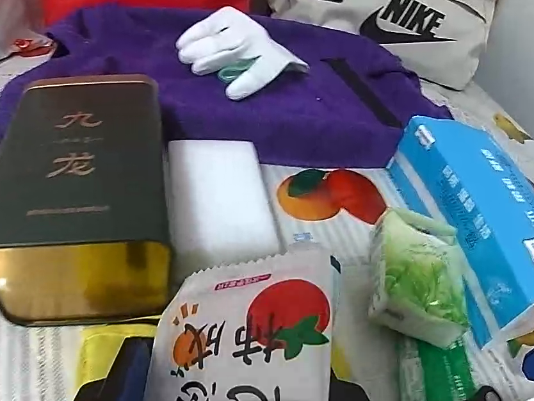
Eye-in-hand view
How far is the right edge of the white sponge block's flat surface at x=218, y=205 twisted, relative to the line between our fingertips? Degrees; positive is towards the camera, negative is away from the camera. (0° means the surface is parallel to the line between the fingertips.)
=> -8
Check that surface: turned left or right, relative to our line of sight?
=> right
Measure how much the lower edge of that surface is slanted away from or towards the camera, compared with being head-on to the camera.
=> 42° towards the camera
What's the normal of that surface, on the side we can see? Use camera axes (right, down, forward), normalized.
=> (0.23, -0.67, -0.70)
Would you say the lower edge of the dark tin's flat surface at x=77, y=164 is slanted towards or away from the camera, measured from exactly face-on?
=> towards the camera
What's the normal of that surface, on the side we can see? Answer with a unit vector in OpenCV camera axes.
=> (0.23, -0.69, -0.69)
